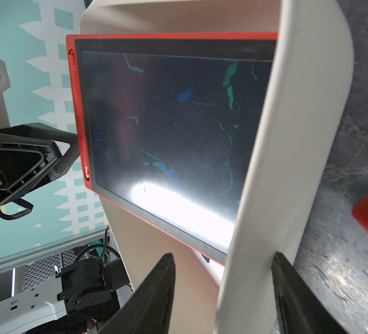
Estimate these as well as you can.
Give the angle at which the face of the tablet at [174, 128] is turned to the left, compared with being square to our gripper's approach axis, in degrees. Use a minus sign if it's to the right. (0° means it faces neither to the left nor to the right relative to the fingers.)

30

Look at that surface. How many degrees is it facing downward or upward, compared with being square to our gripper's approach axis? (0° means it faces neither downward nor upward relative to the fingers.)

15 degrees up.

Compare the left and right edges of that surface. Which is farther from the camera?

Left.

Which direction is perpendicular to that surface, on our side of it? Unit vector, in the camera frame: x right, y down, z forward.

x=-0.66, y=0.19, z=-0.73

